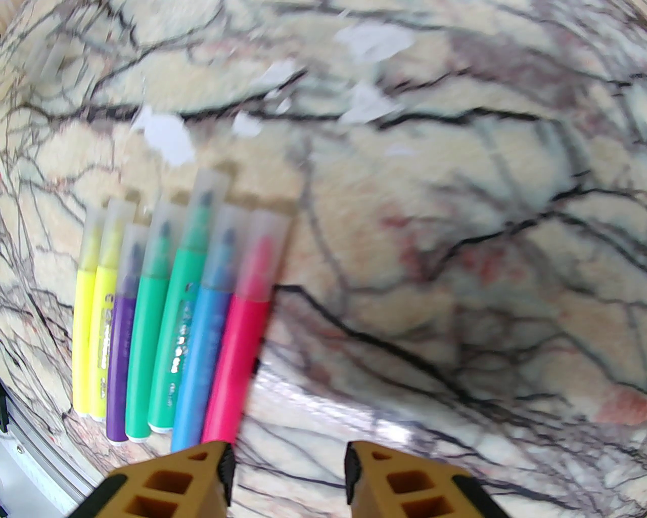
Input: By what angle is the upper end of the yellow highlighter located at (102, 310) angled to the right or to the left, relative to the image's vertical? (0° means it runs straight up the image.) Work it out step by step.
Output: Ends: upper (121, 199); lower (98, 420)
Result: Right by 6°
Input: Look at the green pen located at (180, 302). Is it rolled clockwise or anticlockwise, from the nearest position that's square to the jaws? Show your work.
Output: Ends: upper (212, 170); lower (160, 433)
Axis, lower to upper (right, down, forward): (0.24, -0.97, 0.01)
Fingers: (-0.08, -0.45, 0.89)
Result: Clockwise
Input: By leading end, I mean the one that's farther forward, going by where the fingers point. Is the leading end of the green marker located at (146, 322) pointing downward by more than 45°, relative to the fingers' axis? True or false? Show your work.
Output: Ends: upper (171, 202); lower (135, 441)
Axis, lower to upper (right, down, forward): (0.24, -0.97, 0.00)
Fingers: (-0.08, -0.45, 0.89)
Result: False
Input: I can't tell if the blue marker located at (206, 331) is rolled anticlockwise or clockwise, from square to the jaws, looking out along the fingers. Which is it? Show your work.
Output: Ends: upper (236, 205); lower (184, 454)
Axis, lower to upper (right, down, forward): (0.26, -0.97, -0.02)
Fingers: (-0.08, -0.45, 0.89)
Result: Clockwise
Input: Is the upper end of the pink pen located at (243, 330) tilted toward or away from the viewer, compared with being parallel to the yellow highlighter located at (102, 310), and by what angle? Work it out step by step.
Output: Ends: upper (272, 211); lower (217, 446)
Axis, lower to upper (right, down, forward): (0.25, -0.97, -0.02)
Other ends: upper (121, 199); lower (98, 420)
Other axis, lower to upper: (0.23, -0.97, -0.02)
Result: 0°
